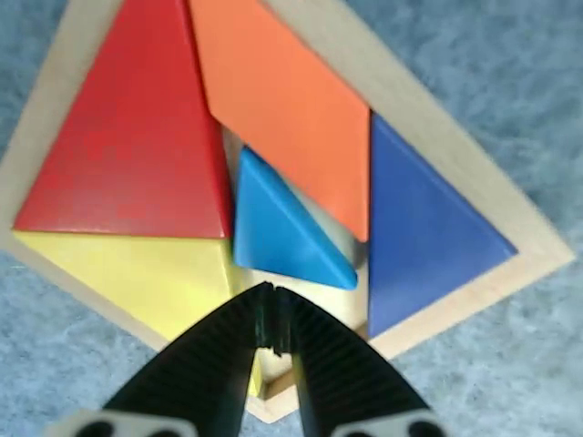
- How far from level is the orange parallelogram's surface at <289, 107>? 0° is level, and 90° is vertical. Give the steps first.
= Normal (right, down, forward): [-0.16, 0.49, -0.86]
Up: [-0.18, 0.52, -0.83]
Result: 2°
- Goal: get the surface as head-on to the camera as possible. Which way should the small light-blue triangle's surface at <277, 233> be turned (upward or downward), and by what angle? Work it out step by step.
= Normal (right, down, forward): [-0.20, 0.52, -0.83]
Result: Turn it 34° up
